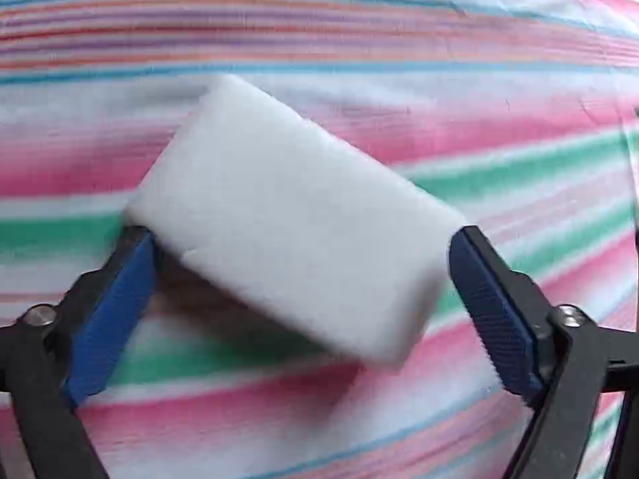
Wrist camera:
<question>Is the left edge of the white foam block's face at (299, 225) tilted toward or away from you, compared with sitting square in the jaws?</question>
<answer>toward</answer>
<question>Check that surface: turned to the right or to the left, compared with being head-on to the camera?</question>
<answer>right</answer>
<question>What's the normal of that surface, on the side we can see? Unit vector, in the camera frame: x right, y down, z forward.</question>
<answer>[0.22, 0.00, -0.98]</answer>
